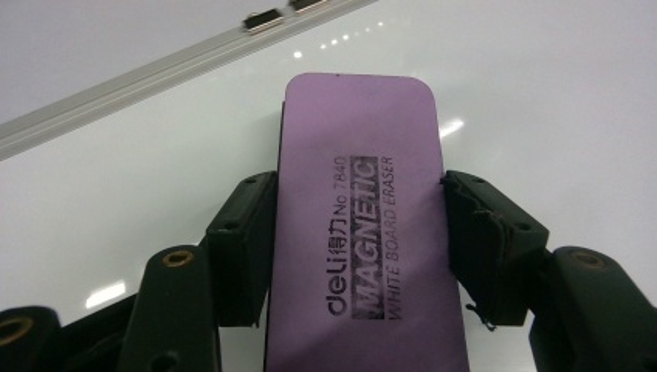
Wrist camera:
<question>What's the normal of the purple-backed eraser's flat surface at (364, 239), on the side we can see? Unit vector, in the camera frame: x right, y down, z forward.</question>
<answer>x=0.04, y=-0.39, z=-0.92</answer>
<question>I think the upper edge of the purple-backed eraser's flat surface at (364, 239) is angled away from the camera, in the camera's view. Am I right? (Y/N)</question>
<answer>Y</answer>
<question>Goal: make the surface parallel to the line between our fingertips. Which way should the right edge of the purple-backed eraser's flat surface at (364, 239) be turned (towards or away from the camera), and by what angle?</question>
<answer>turn it 2° towards the camera</answer>
